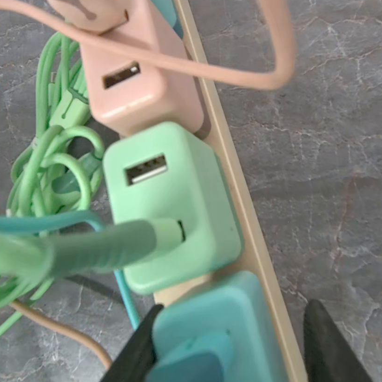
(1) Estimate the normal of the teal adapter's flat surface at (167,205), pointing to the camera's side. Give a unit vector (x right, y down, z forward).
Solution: (-0.24, -0.12, -0.96)
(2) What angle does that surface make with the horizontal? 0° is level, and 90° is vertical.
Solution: 5 degrees
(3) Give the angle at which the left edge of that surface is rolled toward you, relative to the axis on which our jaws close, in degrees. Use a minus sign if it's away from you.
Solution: -7
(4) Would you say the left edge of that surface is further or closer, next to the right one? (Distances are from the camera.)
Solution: further
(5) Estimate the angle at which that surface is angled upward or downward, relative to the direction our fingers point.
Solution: upward by 41 degrees
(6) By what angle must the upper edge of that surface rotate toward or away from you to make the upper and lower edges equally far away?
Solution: turn it toward me by 5 degrees
